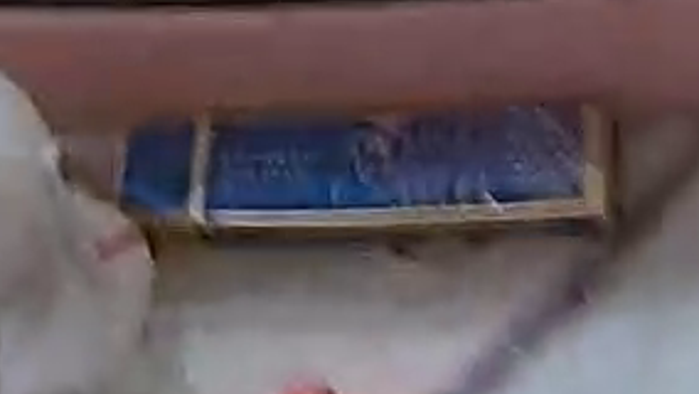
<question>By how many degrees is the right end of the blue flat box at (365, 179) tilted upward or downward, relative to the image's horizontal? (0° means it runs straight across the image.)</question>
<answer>1 degree upward.</answer>
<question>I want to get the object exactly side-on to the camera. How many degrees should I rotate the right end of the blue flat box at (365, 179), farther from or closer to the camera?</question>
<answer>Turn it 15 degrees farther from the camera.</answer>
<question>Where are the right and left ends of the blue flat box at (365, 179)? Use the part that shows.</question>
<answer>(615, 167) and (114, 178)</answer>
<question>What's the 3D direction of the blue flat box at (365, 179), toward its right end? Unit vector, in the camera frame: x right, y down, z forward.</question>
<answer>[0.97, -0.02, -0.26]</answer>
